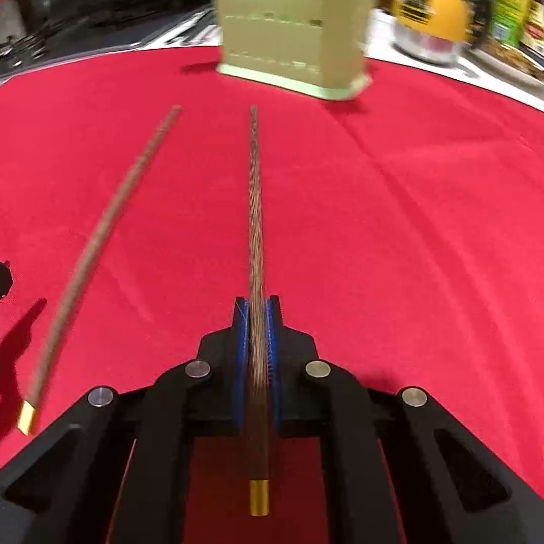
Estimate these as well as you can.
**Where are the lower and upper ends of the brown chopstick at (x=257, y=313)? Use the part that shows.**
(x=261, y=516) and (x=254, y=106)

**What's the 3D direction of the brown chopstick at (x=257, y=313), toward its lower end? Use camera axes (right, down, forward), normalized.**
(0.04, 0.84, -0.54)

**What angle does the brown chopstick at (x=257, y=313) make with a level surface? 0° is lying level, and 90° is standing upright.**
3°.

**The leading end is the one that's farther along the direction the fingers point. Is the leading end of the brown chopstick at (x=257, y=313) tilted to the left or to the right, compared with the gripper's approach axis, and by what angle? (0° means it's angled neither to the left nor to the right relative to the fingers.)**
1° left.

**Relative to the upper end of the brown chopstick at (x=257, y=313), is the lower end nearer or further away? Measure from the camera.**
Nearer.

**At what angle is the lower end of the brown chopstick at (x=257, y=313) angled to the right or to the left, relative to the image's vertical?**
1° right.

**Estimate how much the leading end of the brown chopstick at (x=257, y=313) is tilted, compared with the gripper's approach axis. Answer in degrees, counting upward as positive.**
35

